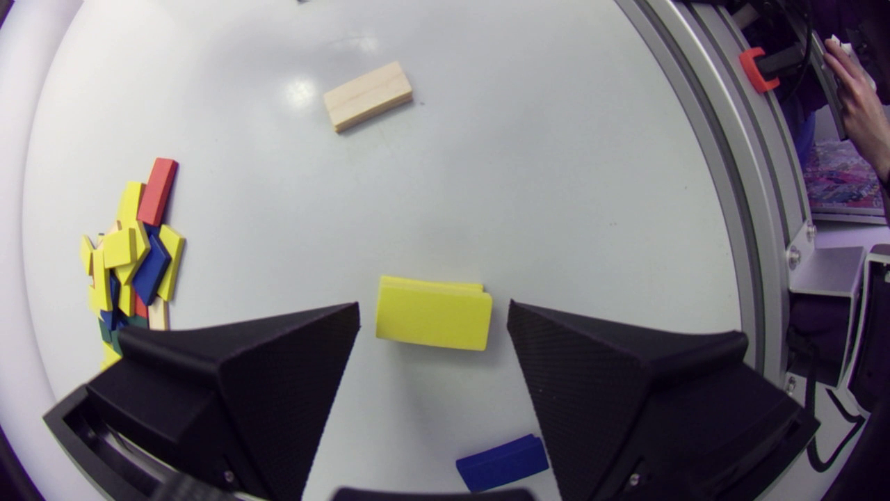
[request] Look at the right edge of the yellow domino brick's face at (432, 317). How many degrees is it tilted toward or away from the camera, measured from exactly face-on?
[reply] toward the camera by 2°
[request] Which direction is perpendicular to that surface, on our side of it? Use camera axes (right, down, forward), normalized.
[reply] [0.01, -0.02, -1.00]
